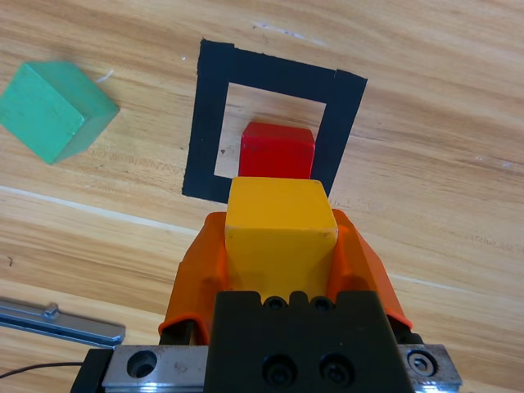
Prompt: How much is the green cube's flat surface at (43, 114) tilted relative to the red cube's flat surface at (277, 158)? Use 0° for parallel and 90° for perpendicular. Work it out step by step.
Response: Normal (right, down, forward): [-0.06, 0.37, -0.93]
Other normal: [-0.04, 0.43, -0.90]
Result: 4 degrees

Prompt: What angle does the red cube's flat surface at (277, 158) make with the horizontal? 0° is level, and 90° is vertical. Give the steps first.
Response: Normal (right, down, forward): [-0.04, 0.43, -0.90]
Up: [-0.07, 0.38, -0.92]
Result: 4 degrees

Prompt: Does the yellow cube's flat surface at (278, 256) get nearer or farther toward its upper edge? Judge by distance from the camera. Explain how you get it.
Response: Normal (right, down, forward): [0.00, 0.46, -0.89]
Result: nearer

